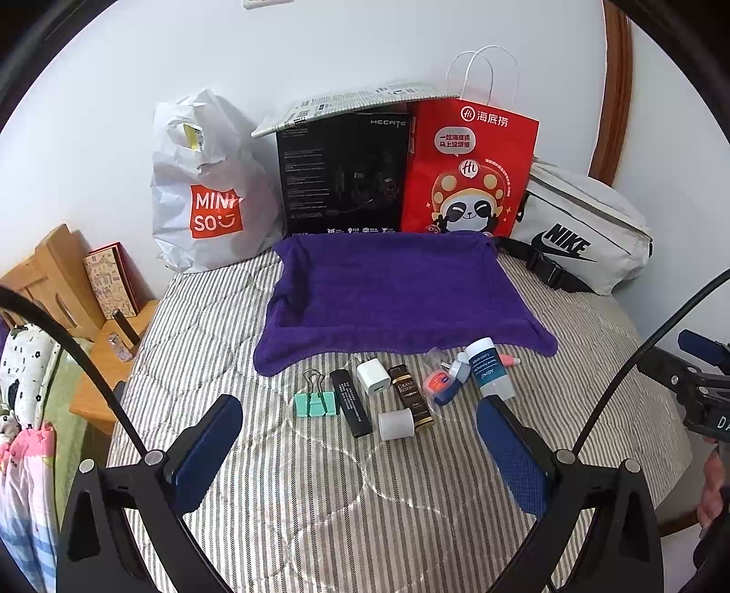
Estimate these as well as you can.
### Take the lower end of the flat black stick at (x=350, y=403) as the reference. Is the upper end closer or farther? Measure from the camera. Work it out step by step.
Ends: upper (x=337, y=369); lower (x=364, y=436)
Axis, lower to upper (right, down, forward): x=-0.36, y=-0.66, z=0.66
Result: farther

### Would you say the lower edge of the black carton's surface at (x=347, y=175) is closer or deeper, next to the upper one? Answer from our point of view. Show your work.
Normal (right, down, forward): x=0.11, y=0.67, z=-0.73
Result: deeper

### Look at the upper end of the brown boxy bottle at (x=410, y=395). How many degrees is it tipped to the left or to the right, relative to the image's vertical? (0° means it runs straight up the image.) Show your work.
Ends: upper (x=393, y=366); lower (x=428, y=424)
Result: to the left by 31°

